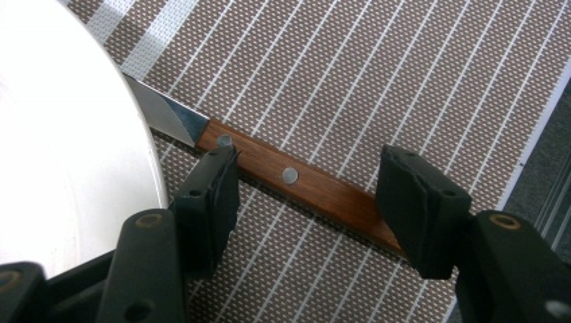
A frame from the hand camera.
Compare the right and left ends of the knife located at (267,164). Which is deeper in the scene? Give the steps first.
Ends: left (117,86); right (410,239)
Axis, right to left (right, down, forward): (-0.88, -0.46, 0.10)
Result: the left end
